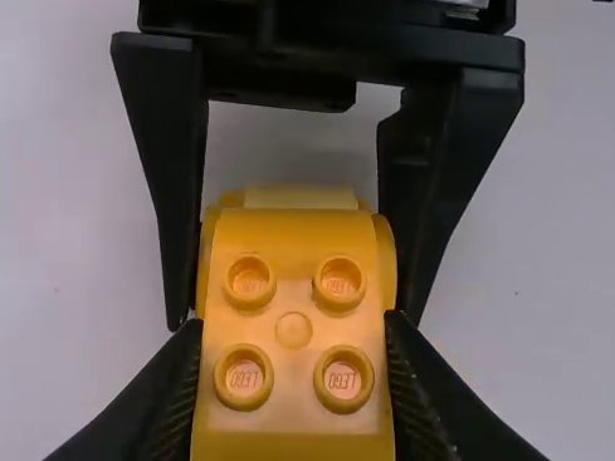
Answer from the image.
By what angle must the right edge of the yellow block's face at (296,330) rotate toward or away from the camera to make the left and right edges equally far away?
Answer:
Turn it 2 deg toward the camera
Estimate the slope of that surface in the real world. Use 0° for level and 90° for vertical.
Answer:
2 deg
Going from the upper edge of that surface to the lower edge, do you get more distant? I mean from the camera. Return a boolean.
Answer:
False
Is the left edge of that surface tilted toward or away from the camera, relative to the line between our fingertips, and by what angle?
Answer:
2 deg toward the camera
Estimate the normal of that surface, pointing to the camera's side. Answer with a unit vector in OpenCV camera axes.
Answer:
[0.06, -0.45, -0.89]
